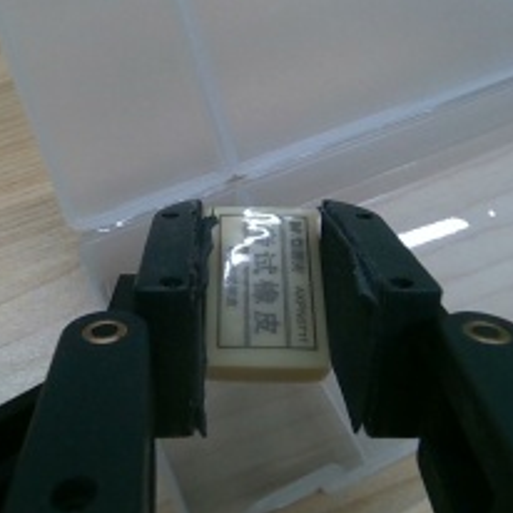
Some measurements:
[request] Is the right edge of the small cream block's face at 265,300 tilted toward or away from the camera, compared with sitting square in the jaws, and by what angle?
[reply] away from the camera by 4 deg
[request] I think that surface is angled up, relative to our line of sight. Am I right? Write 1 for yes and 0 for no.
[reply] 1
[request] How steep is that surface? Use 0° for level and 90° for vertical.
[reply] 5 deg
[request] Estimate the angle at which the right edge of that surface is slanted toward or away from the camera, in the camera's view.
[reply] away from the camera by 10 deg
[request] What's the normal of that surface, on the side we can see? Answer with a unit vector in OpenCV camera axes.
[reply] (0.14, -0.53, -0.84)
